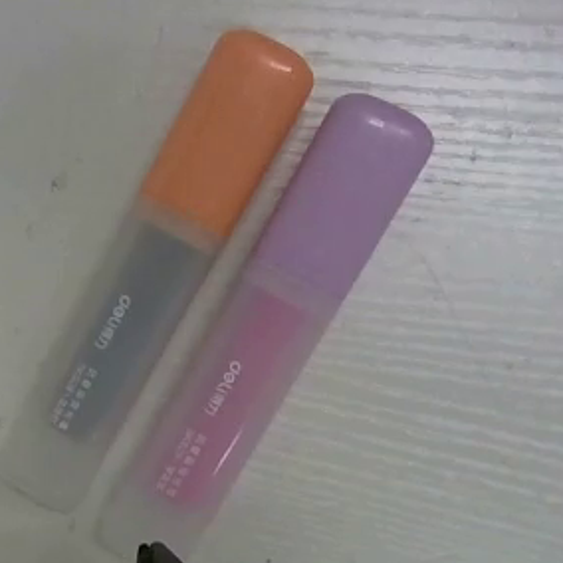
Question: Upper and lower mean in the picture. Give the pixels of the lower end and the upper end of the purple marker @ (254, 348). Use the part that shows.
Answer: (131, 558) and (396, 106)

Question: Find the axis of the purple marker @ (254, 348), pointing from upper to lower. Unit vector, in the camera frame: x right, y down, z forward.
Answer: [-0.49, 0.87, -0.01]

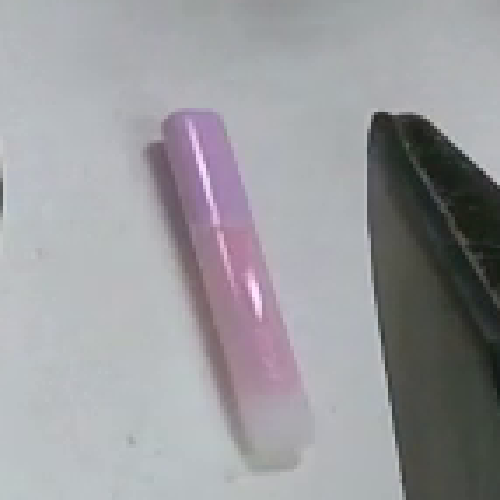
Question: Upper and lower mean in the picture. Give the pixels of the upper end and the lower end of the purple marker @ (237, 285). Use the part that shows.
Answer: (190, 110) and (286, 468)

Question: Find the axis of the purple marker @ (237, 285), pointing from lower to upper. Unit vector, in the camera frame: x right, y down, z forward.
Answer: [-0.25, -0.92, 0.31]

